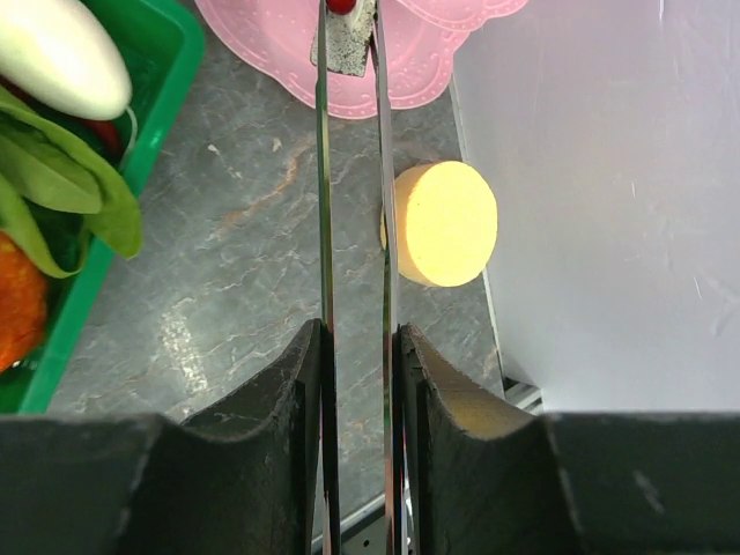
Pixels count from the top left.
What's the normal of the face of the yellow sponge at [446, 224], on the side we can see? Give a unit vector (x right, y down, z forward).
[0.52, 0.07, -0.85]
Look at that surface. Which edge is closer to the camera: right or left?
Left.
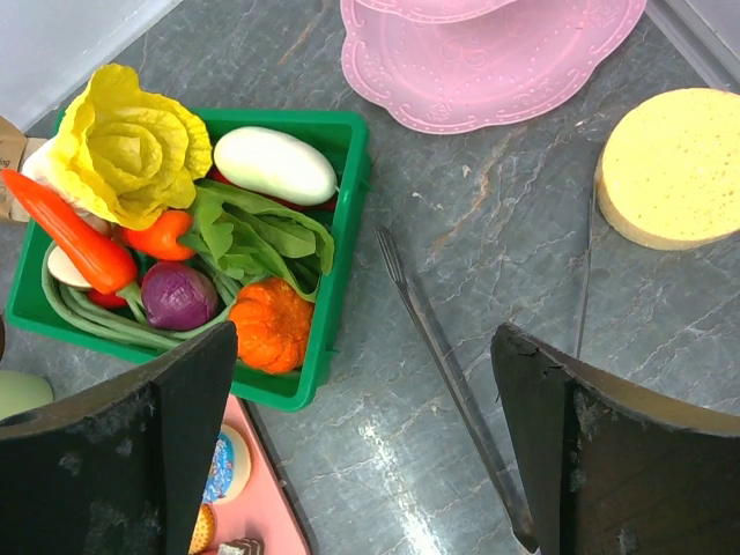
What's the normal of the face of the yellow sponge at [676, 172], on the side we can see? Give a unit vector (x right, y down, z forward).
[-0.34, -0.15, -0.93]
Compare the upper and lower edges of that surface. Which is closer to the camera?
Lower.
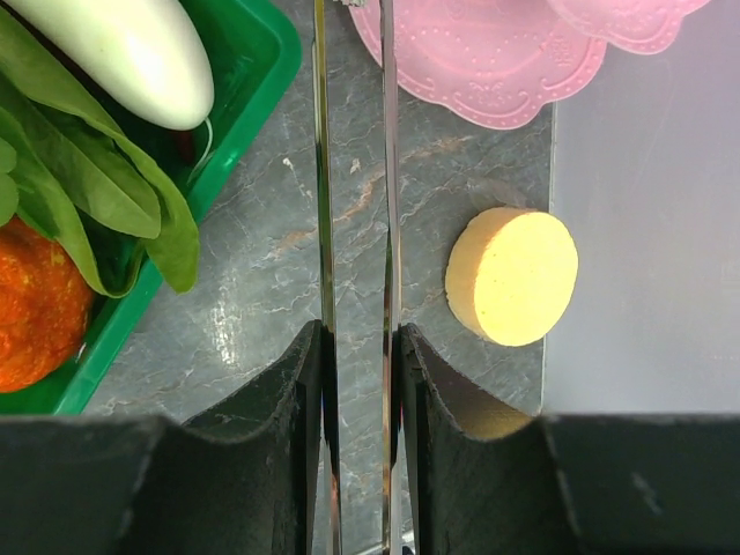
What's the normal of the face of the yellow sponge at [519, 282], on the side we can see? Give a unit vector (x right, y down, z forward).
[0.42, 0.19, -0.89]
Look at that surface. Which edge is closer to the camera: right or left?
Left.
